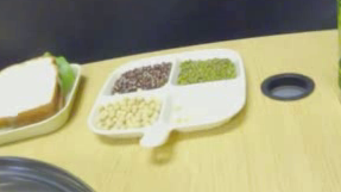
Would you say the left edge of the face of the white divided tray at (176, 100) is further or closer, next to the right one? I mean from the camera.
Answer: further
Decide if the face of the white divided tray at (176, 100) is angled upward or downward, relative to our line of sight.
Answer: upward
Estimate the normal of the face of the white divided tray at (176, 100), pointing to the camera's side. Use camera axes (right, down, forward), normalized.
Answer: x=-0.25, y=-0.83, z=-0.50
